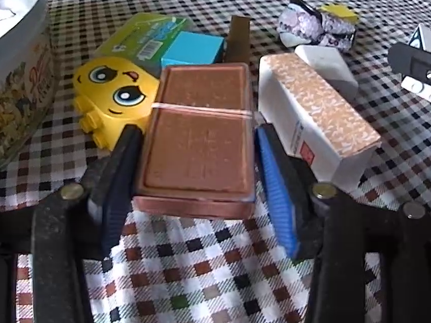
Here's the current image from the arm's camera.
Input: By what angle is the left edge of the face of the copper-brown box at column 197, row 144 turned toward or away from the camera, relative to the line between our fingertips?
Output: away by 3°
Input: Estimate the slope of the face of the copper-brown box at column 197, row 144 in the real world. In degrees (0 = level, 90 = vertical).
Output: 4°
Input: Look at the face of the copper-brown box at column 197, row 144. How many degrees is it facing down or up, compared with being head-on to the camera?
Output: up by 39°
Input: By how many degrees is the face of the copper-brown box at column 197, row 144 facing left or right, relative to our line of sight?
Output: left by 3°
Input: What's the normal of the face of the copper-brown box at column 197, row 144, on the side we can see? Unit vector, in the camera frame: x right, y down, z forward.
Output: (0.00, -0.58, -0.81)
